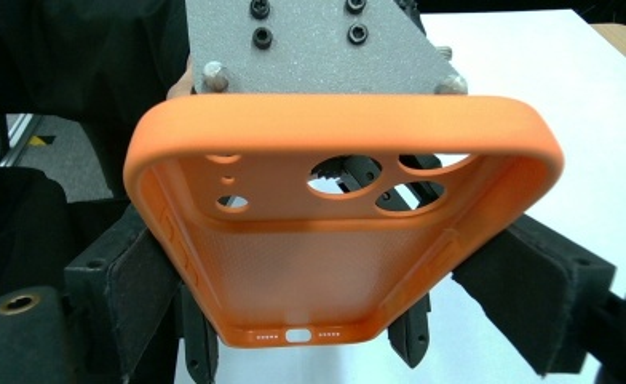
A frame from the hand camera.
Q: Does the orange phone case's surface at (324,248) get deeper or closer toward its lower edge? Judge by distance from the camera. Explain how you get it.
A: Normal (right, down, forward): x=0.08, y=0.80, z=-0.59
Result: deeper
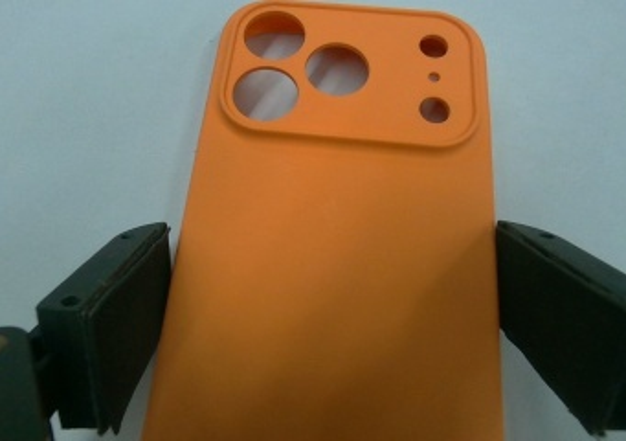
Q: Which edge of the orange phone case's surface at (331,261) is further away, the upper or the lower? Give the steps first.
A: Normal (right, down, forward): x=0.05, y=-0.29, z=-0.96
Result: the upper edge
